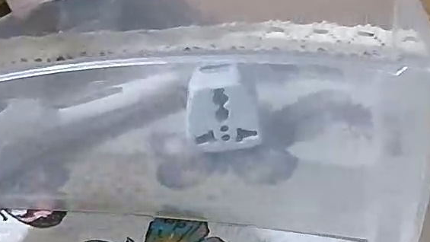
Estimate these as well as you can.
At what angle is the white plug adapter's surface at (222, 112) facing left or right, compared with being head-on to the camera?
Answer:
Left by 18°.
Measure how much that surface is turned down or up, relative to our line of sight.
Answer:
Down by 33°.
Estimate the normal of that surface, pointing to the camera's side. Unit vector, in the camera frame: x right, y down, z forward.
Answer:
x=-0.28, y=0.54, z=-0.79
